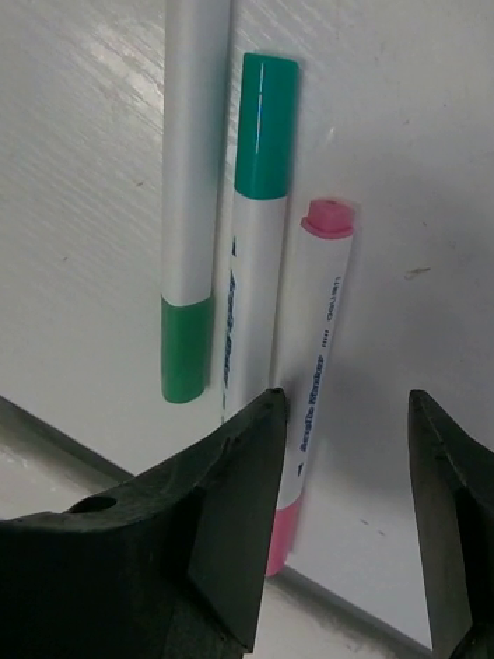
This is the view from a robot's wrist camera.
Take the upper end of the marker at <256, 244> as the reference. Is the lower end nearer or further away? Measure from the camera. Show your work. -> Ends: lower <241, 418>; upper <272, 56>
Axis, upper to lower (right, down, forward): [-0.07, 0.87, 0.48]
Result: Further away
